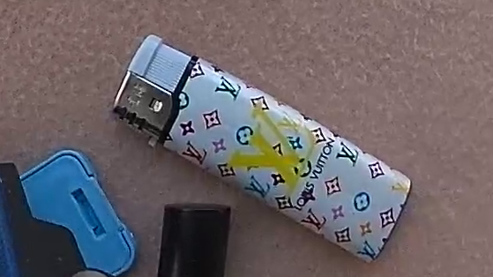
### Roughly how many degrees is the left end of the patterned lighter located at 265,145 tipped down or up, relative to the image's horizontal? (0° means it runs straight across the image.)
30 deg up.

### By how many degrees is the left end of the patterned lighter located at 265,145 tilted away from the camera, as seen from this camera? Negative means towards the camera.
-6

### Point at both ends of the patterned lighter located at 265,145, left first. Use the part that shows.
127,69 and 397,224

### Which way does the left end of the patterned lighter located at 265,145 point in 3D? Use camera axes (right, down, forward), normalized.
[-0.87, -0.48, -0.07]

